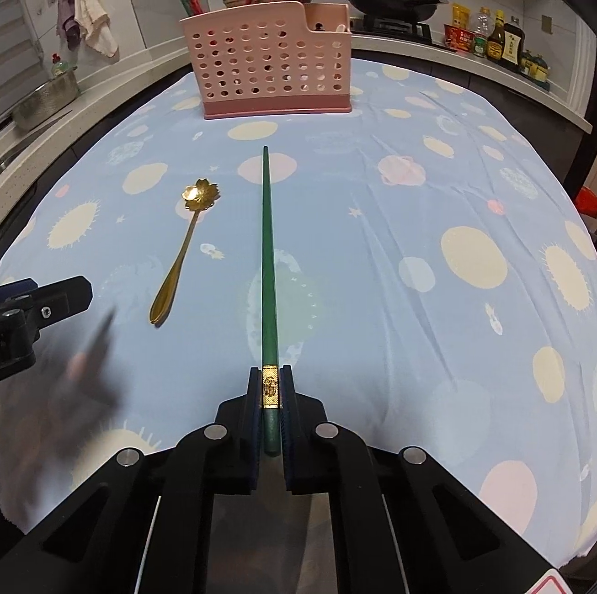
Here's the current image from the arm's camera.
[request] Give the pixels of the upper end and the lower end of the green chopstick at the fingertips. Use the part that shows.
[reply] (265,146) and (272,456)
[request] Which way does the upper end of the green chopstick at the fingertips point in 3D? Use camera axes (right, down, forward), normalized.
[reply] [-0.08, -0.83, 0.55]
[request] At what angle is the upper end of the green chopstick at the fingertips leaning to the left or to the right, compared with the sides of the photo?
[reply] 1 deg to the left.
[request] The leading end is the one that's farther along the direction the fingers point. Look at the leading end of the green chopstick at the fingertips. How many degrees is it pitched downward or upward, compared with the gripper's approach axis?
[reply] 43 deg upward.
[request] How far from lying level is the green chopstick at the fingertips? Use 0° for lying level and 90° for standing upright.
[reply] 2 deg.
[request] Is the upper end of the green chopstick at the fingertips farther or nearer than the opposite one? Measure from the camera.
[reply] Farther.
